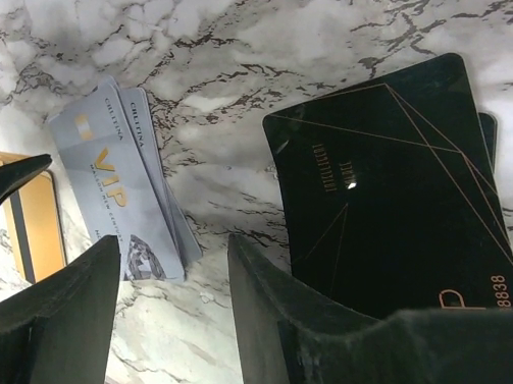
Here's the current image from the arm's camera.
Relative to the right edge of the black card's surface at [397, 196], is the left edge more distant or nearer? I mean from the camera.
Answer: more distant
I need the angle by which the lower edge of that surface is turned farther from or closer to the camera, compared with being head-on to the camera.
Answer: 19° farther
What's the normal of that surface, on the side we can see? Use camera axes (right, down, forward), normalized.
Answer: (-0.48, 0.30, -0.82)
